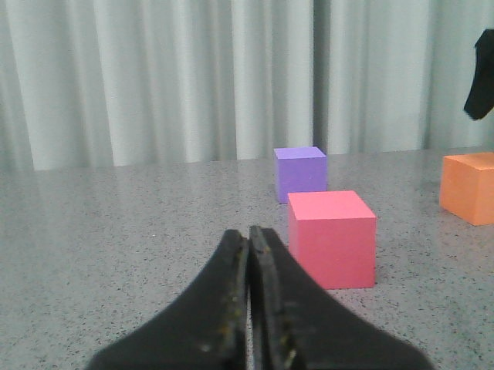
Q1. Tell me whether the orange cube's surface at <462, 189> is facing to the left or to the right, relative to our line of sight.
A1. left

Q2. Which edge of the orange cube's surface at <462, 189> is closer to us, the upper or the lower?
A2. upper

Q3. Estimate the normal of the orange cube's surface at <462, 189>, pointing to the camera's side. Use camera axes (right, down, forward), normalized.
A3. [-0.99, 0.11, -0.12]

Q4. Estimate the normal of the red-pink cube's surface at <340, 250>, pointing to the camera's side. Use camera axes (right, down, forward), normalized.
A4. [-0.02, 0.33, -0.94]

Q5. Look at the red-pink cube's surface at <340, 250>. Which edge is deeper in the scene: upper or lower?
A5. lower

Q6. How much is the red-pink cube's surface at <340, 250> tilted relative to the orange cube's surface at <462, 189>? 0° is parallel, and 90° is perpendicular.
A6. 80°

